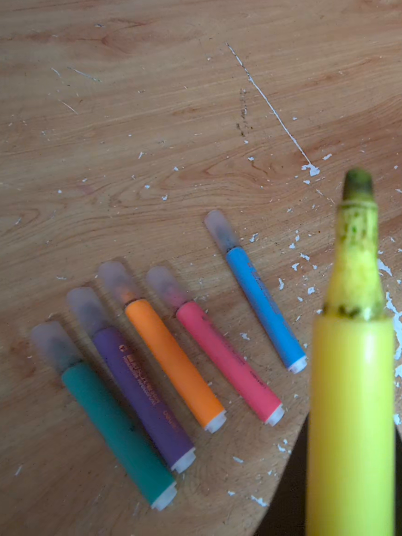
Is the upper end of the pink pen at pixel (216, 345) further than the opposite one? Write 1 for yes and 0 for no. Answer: 1
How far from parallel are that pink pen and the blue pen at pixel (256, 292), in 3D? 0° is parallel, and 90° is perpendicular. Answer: 11 deg
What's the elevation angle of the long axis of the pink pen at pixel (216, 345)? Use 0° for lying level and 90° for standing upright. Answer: 3 deg
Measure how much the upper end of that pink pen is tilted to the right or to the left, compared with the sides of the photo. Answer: 39 deg left
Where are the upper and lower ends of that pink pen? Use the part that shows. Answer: (152, 267) and (278, 421)
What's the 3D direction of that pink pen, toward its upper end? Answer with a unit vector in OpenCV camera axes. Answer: (-0.57, -0.67, 0.46)
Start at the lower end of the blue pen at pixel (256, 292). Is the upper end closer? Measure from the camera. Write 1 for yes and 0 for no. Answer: 0
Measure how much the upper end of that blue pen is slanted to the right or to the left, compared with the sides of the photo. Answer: 30 deg left
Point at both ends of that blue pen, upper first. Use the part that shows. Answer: (209, 212) and (301, 370)
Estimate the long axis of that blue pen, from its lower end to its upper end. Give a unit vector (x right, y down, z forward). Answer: (-0.42, -0.79, 0.44)
